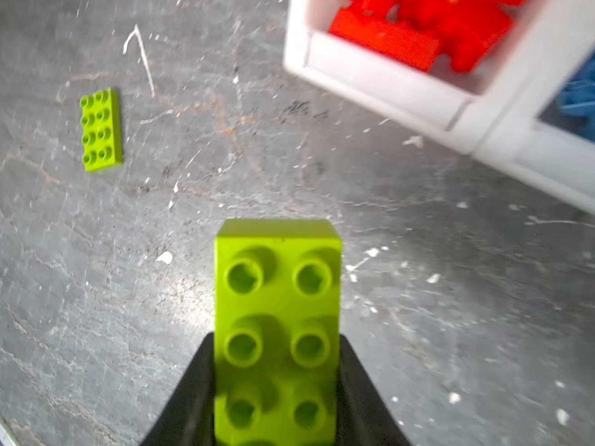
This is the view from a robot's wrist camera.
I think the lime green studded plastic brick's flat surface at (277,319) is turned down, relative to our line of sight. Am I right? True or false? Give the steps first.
Normal (right, down, forward): [0.07, 0.17, -0.98]
Result: true
